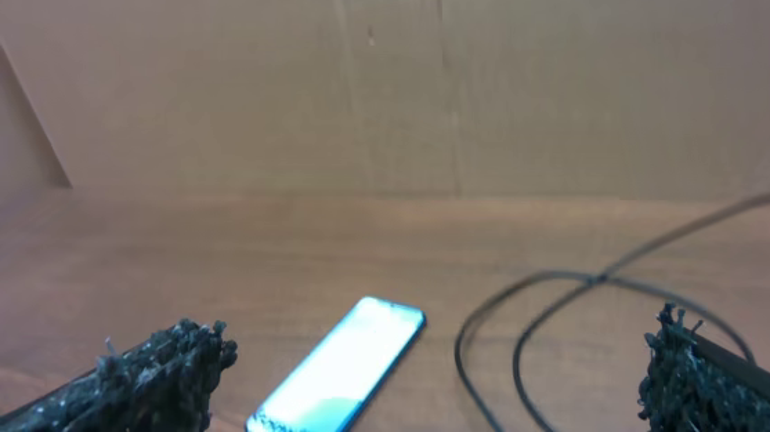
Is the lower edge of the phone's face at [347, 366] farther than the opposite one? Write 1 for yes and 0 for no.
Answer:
0
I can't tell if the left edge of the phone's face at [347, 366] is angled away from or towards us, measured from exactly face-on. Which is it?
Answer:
away from us
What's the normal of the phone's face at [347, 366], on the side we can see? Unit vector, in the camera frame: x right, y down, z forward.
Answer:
x=-0.20, y=-0.86, z=-0.47
